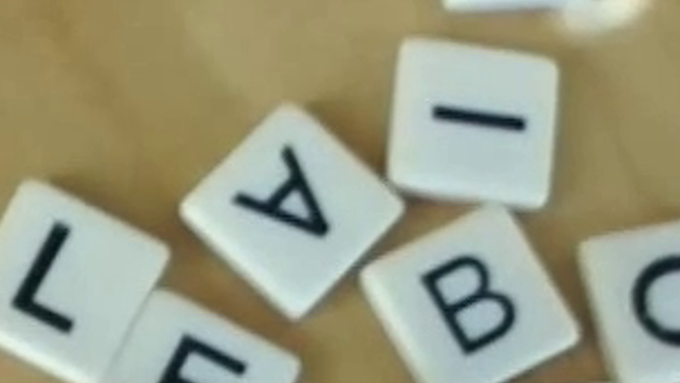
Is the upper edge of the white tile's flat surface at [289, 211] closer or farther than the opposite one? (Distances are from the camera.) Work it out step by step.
Normal (right, down, forward): (0.21, -0.30, -0.93)
Result: Farther
